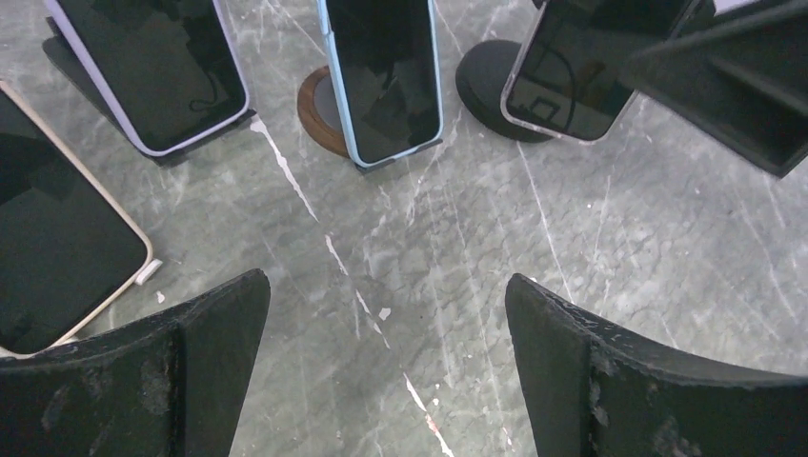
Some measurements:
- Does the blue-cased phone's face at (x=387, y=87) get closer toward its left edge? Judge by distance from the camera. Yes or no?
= Yes
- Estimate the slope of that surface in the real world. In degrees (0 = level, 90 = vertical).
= 54 deg
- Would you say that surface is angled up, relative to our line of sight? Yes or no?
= No
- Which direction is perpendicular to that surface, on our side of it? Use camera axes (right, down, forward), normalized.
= x=0.56, y=0.40, z=-0.72
